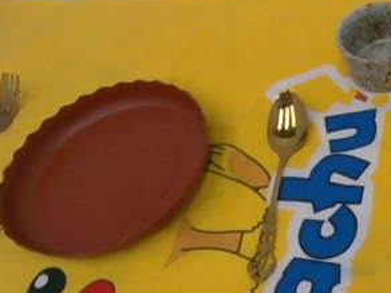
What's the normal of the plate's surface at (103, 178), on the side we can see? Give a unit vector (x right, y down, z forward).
(-0.43, -0.61, -0.67)
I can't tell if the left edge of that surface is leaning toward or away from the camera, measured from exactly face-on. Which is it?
away
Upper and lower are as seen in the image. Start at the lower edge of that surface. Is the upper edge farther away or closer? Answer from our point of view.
farther away
